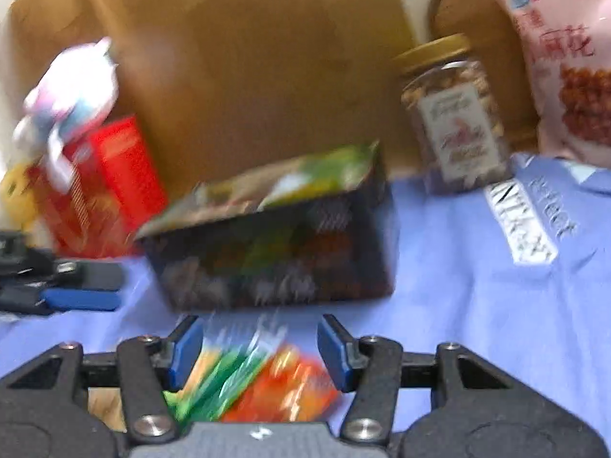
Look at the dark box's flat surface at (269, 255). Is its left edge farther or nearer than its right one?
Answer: farther
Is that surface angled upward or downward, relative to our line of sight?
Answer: down
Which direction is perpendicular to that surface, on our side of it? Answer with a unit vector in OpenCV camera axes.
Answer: x=-0.28, y=0.41, z=-0.87
